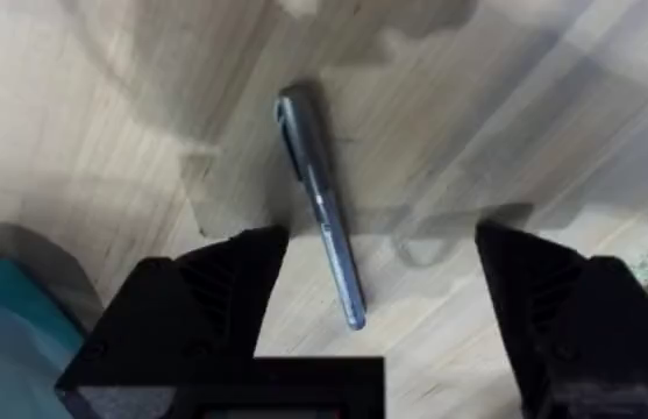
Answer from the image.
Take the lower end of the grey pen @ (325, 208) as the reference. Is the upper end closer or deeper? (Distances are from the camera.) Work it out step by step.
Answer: Ends: upper (288, 87); lower (361, 328)
Axis, lower to upper (right, down, forward): x=-0.24, y=-0.79, z=-0.57
Result: Closer
